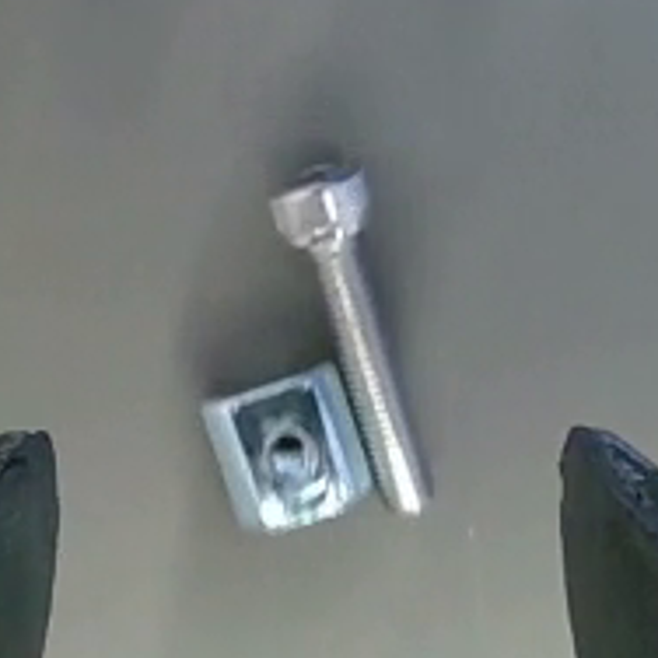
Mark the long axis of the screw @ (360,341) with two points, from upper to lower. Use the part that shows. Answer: (312,169) and (409,516)
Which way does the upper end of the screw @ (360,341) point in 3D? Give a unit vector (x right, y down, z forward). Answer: (-0.26, -0.92, -0.30)
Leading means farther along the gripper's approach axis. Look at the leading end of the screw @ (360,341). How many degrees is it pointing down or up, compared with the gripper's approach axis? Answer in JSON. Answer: {"direction": "up", "degrees": 56}
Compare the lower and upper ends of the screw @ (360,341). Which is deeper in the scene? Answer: The lower end.
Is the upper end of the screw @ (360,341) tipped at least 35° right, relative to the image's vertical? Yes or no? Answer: No.
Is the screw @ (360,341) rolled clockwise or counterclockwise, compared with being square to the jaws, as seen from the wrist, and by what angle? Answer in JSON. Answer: {"direction": "counterclockwise", "degrees": 18}
